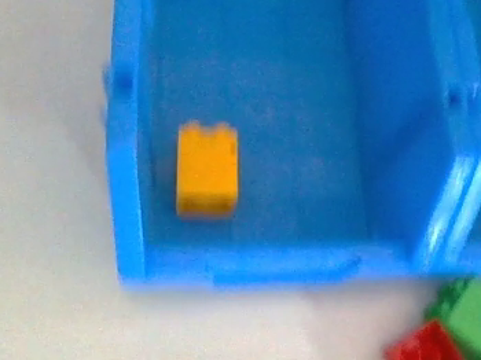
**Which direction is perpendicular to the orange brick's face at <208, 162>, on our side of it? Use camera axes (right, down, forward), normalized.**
x=0.11, y=-0.34, z=-0.93

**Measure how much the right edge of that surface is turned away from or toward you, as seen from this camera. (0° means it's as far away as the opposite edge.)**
4° away

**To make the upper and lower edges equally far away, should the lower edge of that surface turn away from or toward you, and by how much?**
turn it 22° away from me

